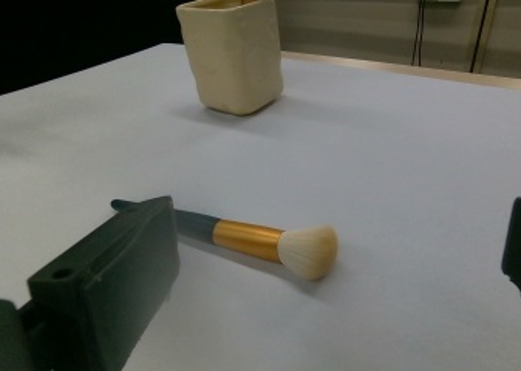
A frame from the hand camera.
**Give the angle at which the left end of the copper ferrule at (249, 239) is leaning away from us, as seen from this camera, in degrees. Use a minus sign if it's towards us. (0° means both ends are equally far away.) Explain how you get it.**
Ends: left (214, 230); right (282, 248)
Axis, right to left (right, down, forward): x=-0.86, y=-0.16, z=0.49
Result: 29

